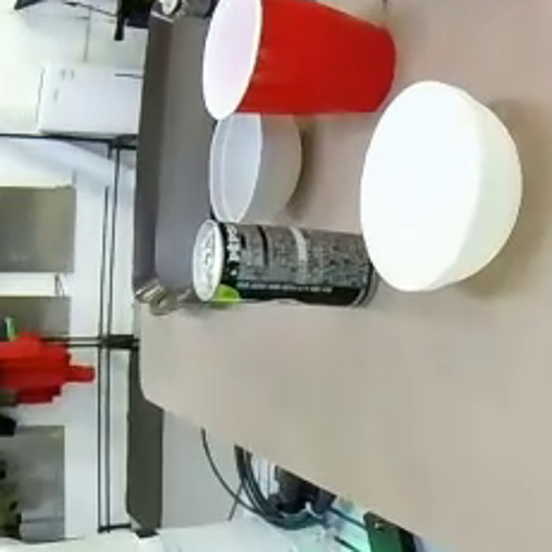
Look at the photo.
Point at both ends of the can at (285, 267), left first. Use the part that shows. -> (193, 259) and (376, 275)
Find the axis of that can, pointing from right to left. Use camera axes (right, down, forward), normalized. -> (-0.91, -0.08, -0.40)
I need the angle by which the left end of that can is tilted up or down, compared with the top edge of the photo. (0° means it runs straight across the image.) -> up by 5 degrees
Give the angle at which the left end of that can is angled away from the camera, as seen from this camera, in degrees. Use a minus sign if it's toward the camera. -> -24
